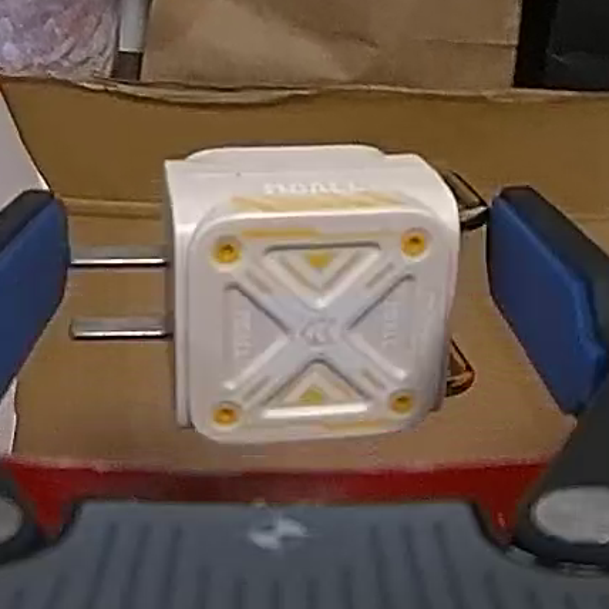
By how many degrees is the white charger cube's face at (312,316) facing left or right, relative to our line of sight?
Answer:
10 degrees right
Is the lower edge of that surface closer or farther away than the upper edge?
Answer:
farther away
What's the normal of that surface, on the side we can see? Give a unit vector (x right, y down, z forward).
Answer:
[0.14, 0.42, -0.90]
